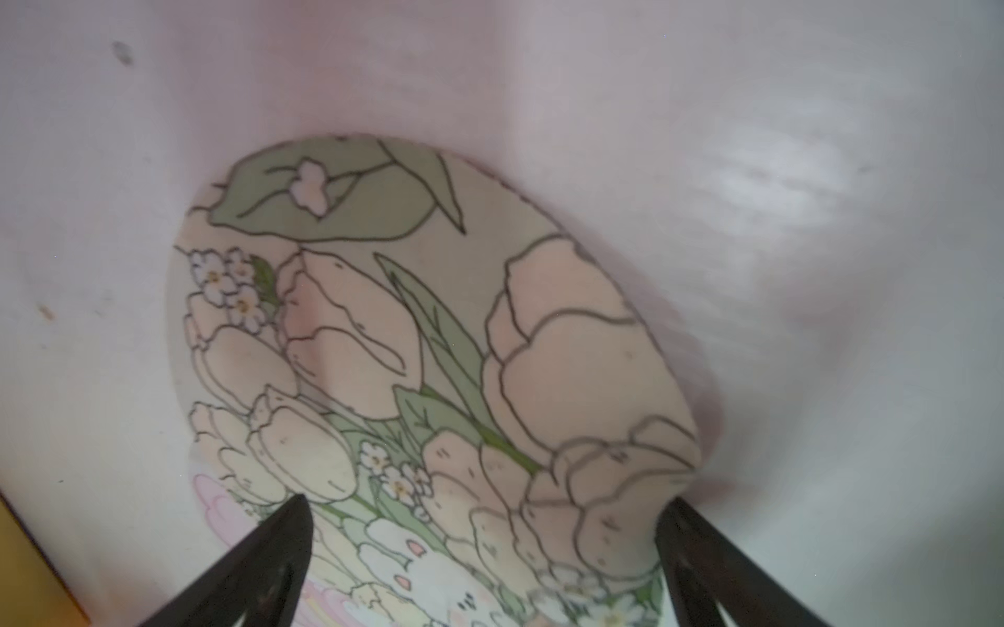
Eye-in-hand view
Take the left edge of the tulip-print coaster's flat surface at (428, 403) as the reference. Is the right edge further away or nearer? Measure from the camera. nearer
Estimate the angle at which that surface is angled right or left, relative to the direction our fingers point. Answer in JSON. {"direction": "left", "degrees": 17}
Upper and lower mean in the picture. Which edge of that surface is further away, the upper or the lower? the lower edge
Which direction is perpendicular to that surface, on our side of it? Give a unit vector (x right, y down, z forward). (-0.28, 0.41, -0.87)
